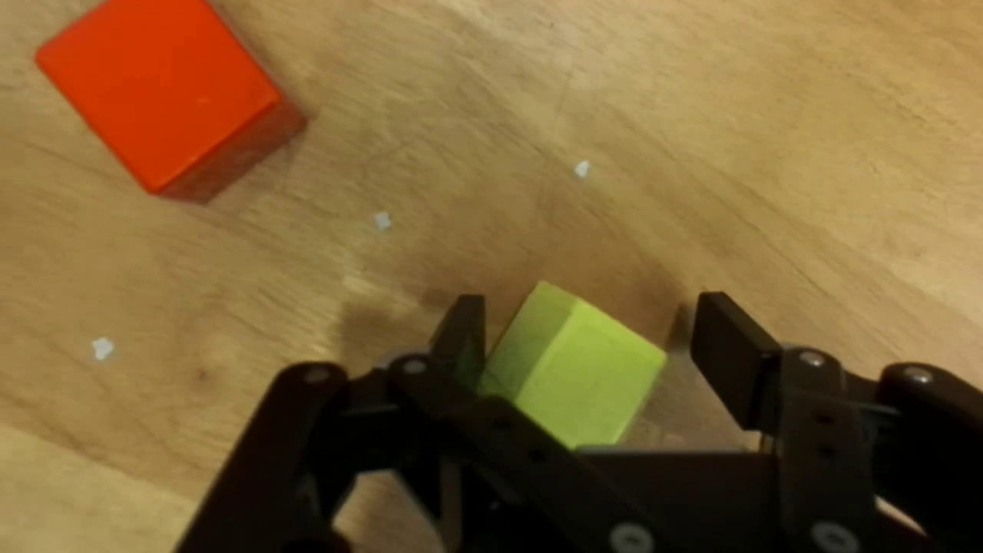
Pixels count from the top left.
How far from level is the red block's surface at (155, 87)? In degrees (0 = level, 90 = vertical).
1°.
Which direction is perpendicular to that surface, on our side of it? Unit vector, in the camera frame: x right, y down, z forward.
x=0.13, y=0.05, z=-0.99
